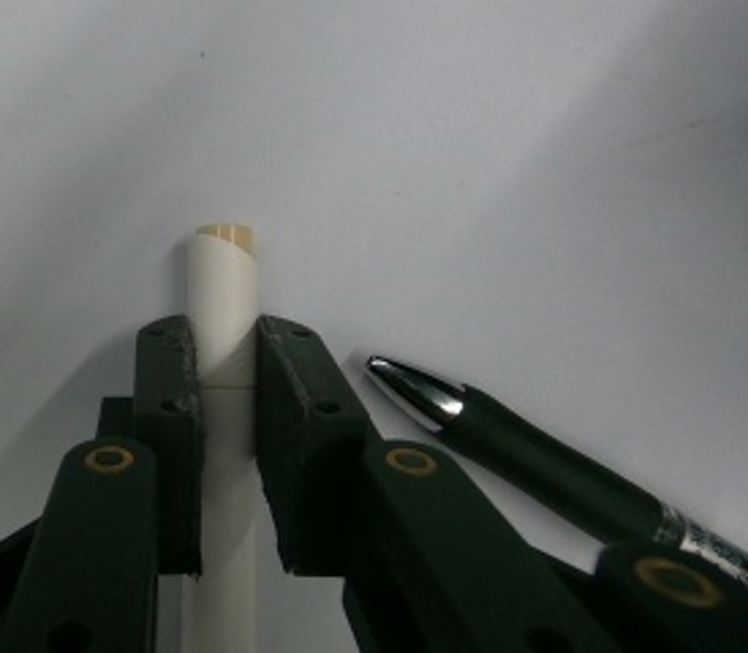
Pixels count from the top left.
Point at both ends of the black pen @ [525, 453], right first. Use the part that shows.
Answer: [745, 582] and [368, 361]
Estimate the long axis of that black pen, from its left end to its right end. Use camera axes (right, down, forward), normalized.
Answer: x=0.83, y=0.51, z=0.21
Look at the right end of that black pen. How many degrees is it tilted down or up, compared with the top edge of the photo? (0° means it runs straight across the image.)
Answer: 30 deg down
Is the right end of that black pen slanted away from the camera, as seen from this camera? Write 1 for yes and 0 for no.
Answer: 1
